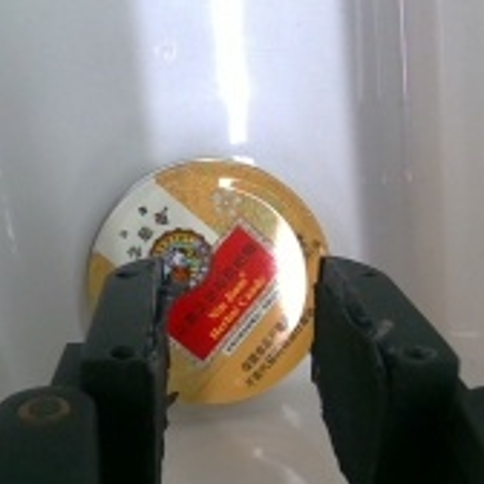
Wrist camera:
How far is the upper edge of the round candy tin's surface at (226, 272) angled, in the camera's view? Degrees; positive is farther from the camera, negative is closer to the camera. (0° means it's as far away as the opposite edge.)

-5

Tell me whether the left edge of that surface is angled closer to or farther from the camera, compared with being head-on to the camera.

closer

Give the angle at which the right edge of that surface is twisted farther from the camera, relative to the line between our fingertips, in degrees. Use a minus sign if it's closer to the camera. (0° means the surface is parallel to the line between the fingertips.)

5

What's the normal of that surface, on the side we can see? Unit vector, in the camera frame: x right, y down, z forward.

(0.17, 0.04, -0.99)

